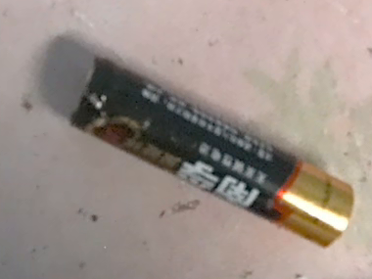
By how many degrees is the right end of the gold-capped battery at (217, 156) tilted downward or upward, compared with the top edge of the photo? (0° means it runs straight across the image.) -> Downward by 27°
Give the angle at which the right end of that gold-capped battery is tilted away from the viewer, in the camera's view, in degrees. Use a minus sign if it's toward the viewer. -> 14
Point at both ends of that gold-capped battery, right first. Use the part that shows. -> (349, 222) and (82, 88)
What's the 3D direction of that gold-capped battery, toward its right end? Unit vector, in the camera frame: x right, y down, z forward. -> [0.89, 0.42, 0.18]
